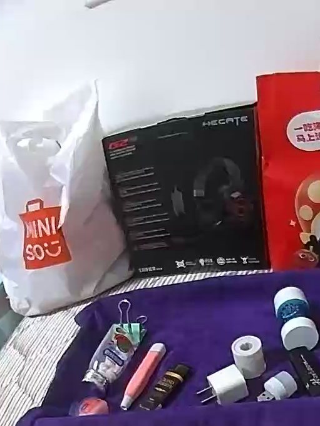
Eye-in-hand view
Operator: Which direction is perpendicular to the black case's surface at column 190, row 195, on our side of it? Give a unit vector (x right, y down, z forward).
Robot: (-0.38, 0.37, -0.85)
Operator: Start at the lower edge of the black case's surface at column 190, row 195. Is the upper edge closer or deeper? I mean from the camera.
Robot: Closer.
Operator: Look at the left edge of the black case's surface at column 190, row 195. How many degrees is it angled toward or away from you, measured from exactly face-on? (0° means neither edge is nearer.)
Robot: 21° away.
